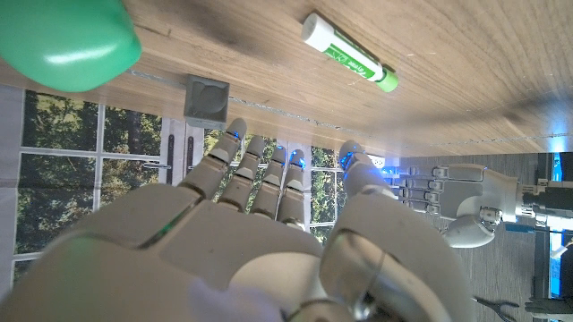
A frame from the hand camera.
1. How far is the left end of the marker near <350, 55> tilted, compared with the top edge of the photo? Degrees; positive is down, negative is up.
-34
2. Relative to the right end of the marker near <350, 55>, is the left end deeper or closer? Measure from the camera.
closer
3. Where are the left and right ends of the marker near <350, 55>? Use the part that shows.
<303, 24> and <396, 86>
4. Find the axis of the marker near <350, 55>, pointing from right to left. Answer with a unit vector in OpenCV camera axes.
x=-0.81, y=-0.09, z=-0.58
